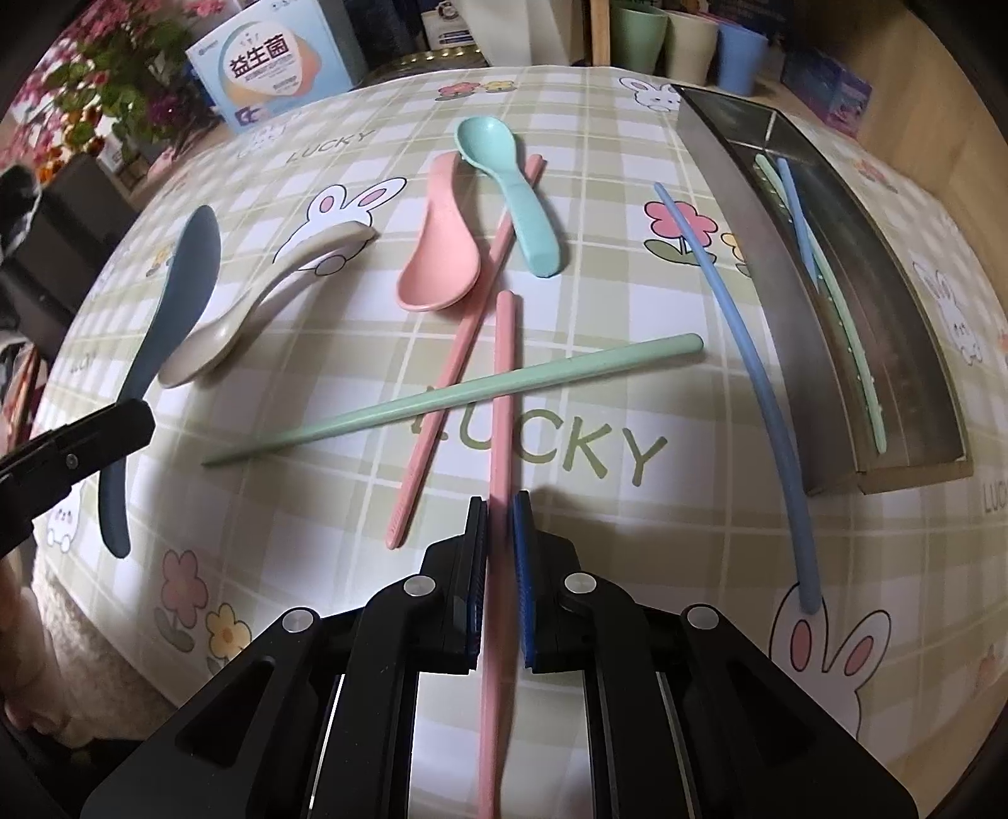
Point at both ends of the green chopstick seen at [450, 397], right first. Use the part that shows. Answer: [702, 340] and [202, 463]
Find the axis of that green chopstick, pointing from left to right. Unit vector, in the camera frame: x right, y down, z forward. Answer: (0.97, -0.23, -0.06)
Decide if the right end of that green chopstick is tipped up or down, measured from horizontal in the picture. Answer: Up.
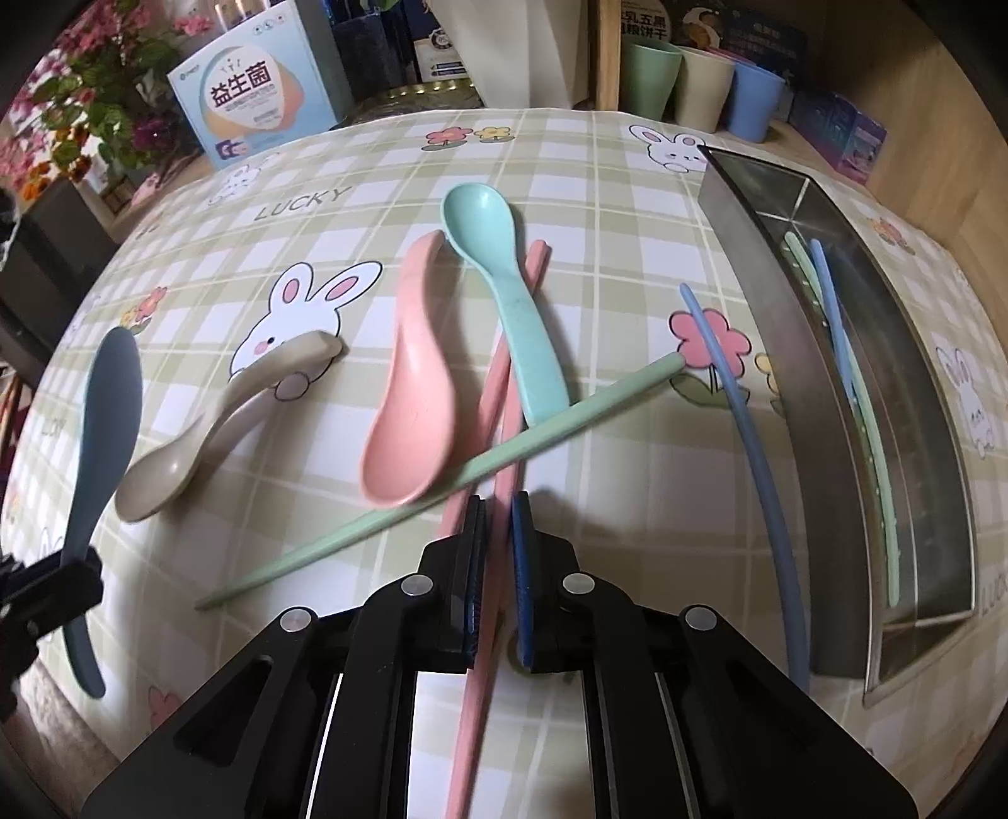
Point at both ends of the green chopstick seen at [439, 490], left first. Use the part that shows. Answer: [194, 607] and [683, 358]
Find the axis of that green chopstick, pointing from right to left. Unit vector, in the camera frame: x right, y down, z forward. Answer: (-0.88, 0.46, -0.11)
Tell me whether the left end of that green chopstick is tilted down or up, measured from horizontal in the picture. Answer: Down.
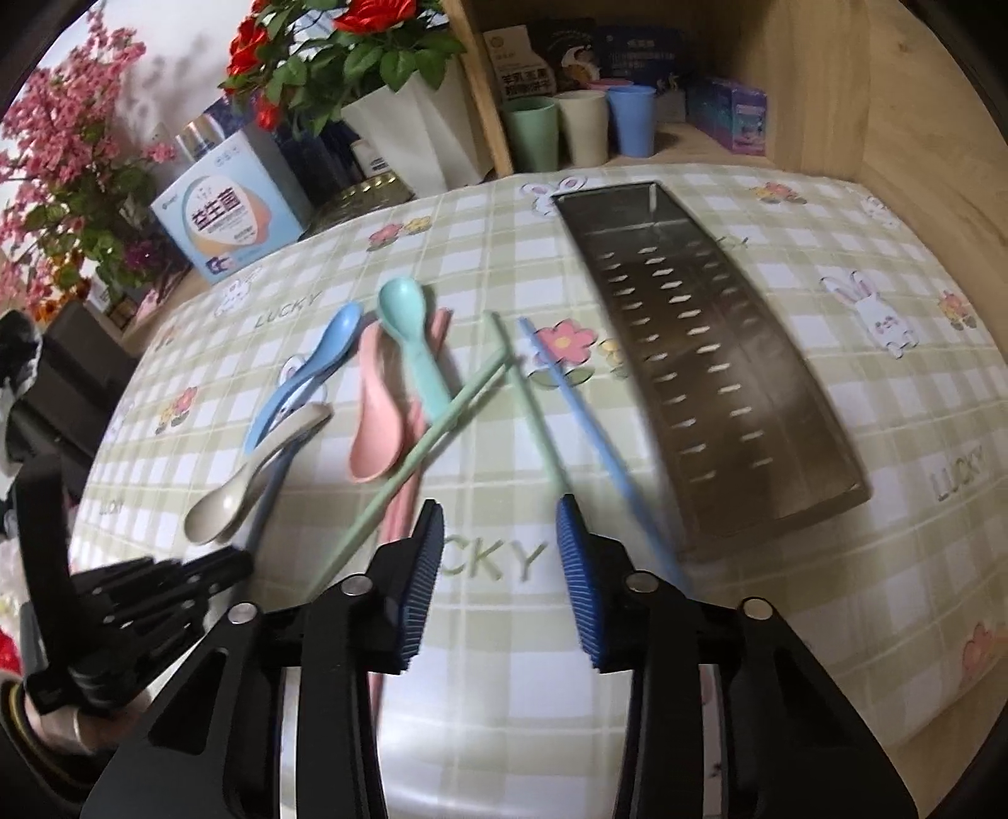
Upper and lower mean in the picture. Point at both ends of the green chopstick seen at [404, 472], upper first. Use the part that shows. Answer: [505, 347] and [307, 598]
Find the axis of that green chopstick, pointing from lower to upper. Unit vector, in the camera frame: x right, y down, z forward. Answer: (0.59, -0.76, 0.28)
